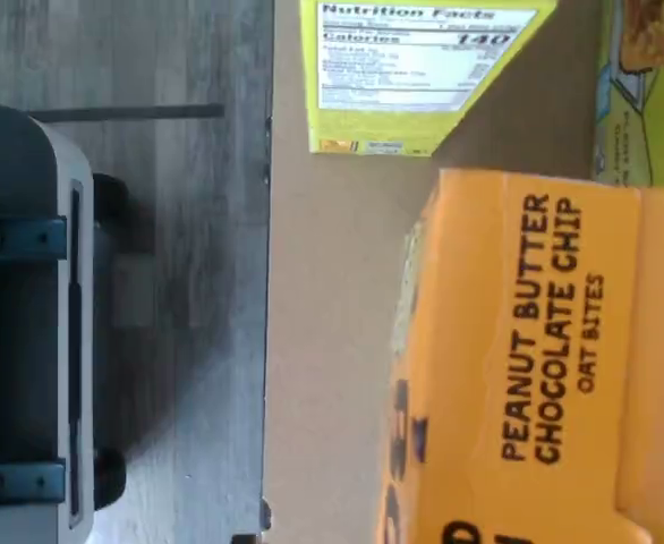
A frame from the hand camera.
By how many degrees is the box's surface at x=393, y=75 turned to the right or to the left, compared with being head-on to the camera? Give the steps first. Normal (right, down, forward): (-0.04, 1.00, -0.02)
Result: 4 degrees left
